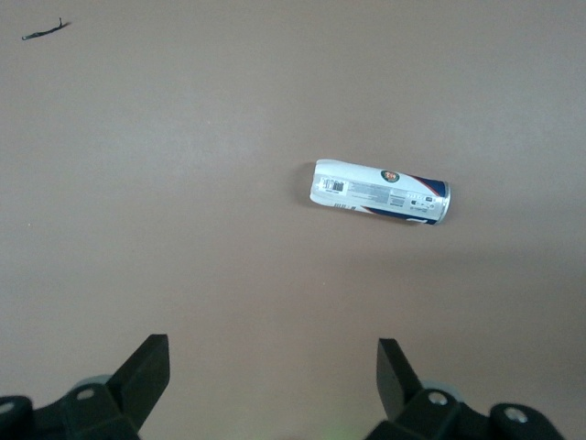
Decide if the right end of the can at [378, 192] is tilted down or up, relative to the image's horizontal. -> Down
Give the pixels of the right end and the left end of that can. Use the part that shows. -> [448, 207] and [313, 178]
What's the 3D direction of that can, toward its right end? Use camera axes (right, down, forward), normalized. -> [0.98, 0.21, -0.03]
